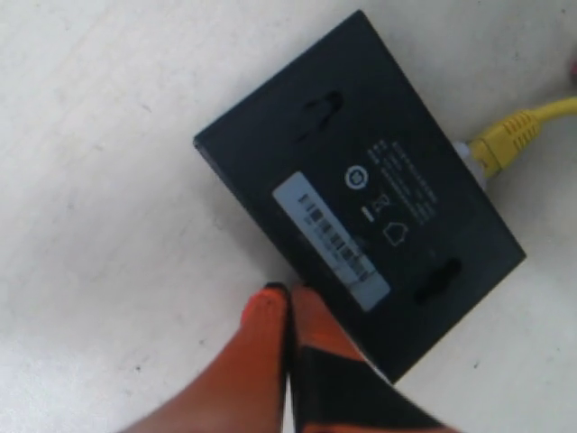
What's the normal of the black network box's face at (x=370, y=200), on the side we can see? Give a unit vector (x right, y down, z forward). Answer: x=0.21, y=0.10, z=-0.97
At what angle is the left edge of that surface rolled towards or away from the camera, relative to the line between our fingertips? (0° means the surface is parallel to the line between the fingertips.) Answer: towards by 12 degrees
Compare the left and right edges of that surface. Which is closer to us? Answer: left
